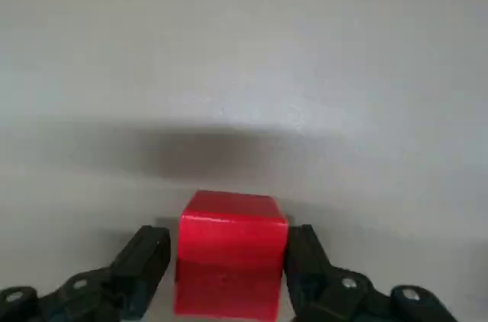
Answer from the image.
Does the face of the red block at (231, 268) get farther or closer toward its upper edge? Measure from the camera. closer
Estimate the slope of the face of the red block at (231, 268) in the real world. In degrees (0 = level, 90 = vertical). 3°
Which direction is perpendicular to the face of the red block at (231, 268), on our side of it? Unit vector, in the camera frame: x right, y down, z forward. [0.01, 0.15, -0.99]
